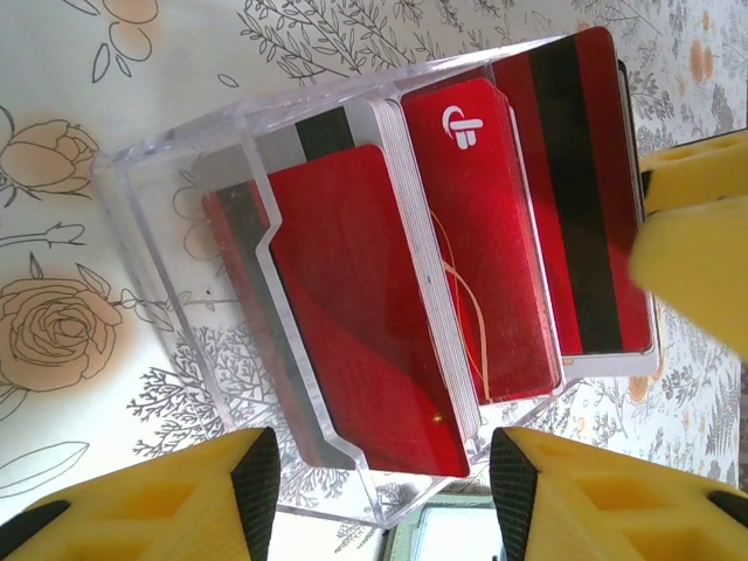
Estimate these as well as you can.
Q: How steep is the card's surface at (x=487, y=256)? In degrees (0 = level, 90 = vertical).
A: 51 degrees
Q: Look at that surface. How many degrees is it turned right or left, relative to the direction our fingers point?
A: Left by 7 degrees
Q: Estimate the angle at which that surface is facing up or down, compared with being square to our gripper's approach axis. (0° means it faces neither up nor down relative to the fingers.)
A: Up by 7 degrees
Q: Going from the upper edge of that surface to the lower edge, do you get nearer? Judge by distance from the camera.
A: No
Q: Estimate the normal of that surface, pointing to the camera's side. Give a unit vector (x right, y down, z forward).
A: x=-0.13, y=0.32, z=-0.94
